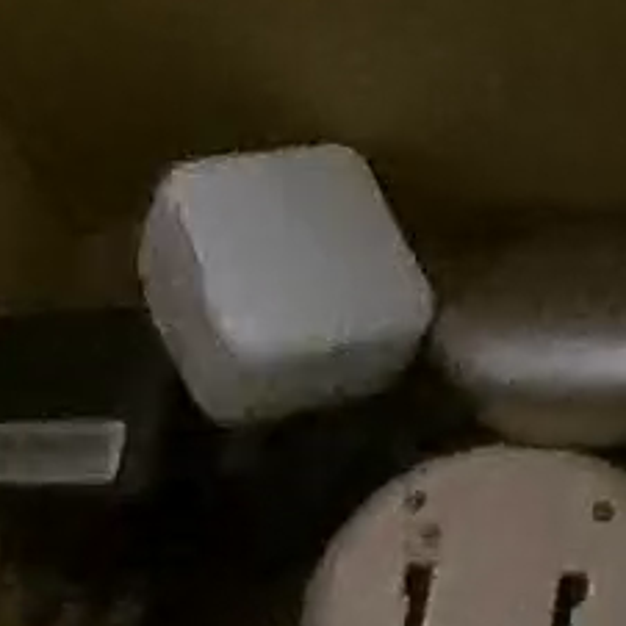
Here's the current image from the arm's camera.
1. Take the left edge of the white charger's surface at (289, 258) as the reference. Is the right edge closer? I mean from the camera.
no
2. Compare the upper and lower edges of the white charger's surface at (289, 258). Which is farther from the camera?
the upper edge
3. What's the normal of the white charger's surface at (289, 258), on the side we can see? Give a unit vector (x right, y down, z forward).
(0.26, -0.52, -0.81)
